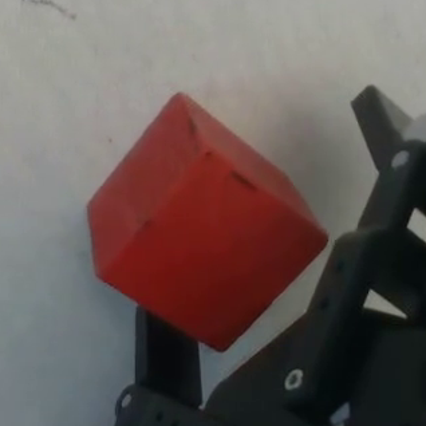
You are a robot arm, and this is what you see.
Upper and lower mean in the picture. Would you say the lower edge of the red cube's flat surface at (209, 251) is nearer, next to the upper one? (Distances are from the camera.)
No
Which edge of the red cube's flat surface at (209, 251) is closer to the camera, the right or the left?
Left
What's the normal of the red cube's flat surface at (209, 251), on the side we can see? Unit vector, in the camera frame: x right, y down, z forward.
x=0.21, y=0.41, z=-0.89
